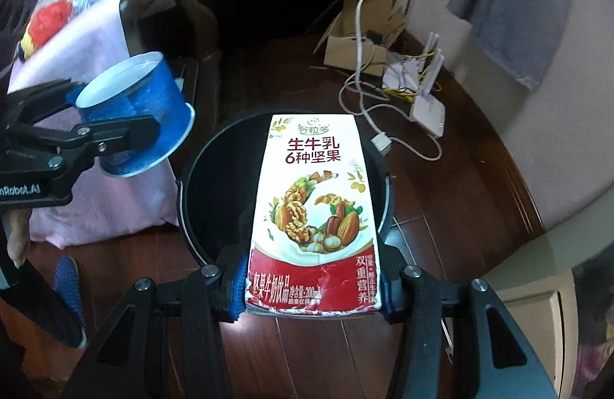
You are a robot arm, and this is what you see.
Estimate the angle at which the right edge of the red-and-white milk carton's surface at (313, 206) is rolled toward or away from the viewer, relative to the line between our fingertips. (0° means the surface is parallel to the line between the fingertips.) Toward by 3°.
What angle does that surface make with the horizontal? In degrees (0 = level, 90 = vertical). 10°.
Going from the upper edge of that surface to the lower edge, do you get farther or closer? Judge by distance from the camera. Closer.
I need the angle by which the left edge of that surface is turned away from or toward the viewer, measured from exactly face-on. Away by 3°.
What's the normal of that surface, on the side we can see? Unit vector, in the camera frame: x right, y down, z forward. x=-0.06, y=-0.53, z=-0.84
